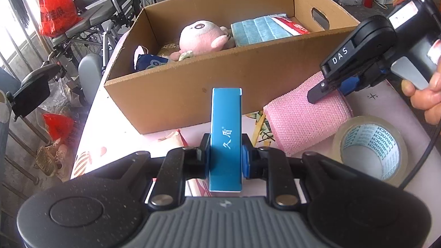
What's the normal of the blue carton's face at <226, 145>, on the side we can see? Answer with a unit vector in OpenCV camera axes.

[-0.05, -0.33, -0.94]

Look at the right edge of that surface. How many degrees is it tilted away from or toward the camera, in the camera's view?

toward the camera by 2°

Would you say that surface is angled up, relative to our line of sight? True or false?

true

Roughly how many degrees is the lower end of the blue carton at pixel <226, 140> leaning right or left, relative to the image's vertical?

left by 1°

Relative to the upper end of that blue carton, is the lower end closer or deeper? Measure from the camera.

closer

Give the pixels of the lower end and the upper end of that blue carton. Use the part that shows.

<224, 192> and <227, 88>

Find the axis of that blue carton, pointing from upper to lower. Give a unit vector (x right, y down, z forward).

[-0.03, 0.94, -0.33]

